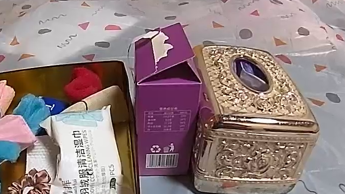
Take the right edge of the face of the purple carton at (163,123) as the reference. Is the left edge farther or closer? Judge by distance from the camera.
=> closer
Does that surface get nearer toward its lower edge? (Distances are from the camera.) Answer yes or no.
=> no
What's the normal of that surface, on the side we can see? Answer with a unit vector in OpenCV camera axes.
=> x=0.16, y=0.52, z=-0.84
